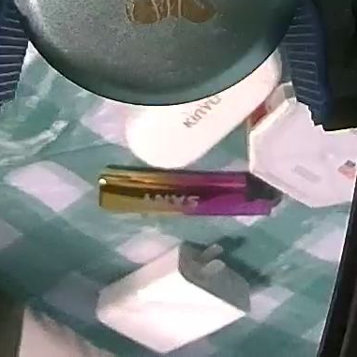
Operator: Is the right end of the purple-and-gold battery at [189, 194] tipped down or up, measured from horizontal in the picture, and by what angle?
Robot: 2 degrees down
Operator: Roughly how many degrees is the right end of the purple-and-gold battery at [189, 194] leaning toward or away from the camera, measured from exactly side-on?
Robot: 2 degrees away
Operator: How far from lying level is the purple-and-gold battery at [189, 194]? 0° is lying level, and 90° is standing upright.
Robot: 0 degrees
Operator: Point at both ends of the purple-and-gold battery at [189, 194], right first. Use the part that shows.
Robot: [280, 195] and [98, 187]
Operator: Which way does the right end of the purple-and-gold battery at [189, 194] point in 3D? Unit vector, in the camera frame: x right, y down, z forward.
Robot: x=1.00, y=0.06, z=0.01
